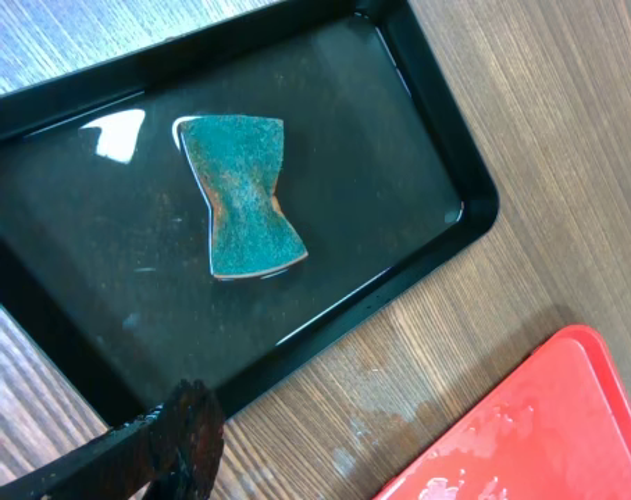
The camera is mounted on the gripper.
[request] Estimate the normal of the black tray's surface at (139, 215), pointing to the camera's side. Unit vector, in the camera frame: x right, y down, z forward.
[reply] (0.23, 0.02, -0.97)
